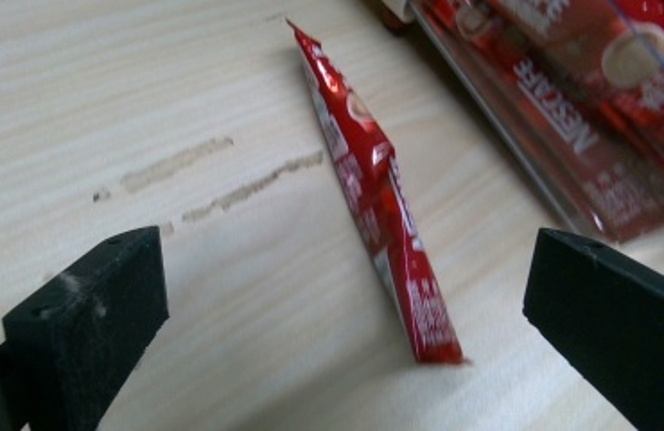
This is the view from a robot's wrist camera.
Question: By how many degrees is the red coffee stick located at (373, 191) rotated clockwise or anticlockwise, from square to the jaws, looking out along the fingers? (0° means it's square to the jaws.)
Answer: 21 degrees anticlockwise.

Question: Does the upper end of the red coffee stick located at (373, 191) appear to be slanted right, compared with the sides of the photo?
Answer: No.

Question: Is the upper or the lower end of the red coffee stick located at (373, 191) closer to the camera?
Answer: Lower.

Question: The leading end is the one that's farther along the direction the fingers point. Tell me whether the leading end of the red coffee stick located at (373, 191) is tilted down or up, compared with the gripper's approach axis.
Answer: Up.

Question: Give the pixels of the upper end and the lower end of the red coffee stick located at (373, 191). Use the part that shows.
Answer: (303, 14) and (443, 367)

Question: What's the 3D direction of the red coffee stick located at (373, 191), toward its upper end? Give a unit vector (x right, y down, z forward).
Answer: (-0.30, -0.88, 0.36)

